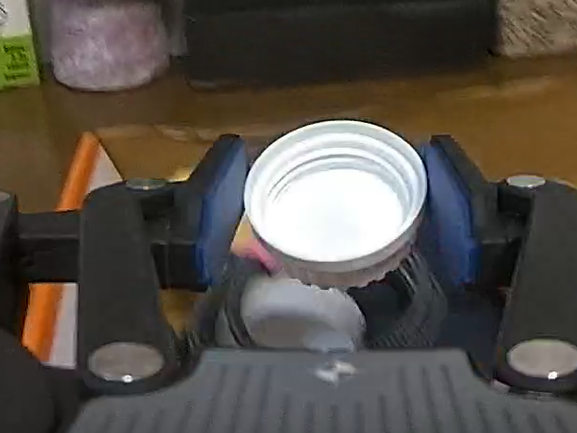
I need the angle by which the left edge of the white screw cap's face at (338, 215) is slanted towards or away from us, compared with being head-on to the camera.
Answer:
Away by 6°
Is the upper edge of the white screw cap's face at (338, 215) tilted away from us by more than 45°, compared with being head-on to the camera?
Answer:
No
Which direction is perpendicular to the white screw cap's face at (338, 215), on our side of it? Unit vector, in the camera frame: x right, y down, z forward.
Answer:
x=-0.14, y=-0.49, z=-0.86
